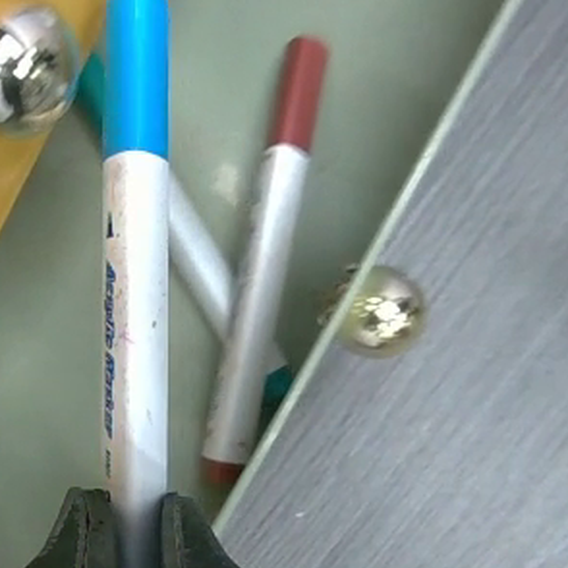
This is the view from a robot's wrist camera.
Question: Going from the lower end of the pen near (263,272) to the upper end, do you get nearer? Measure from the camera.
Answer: no

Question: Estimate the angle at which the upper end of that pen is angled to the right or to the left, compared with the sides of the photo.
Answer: right by 12°

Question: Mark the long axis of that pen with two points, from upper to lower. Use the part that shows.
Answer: (312,37) and (219,482)

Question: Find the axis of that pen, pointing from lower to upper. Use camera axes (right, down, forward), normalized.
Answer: [0.19, -0.97, 0.14]

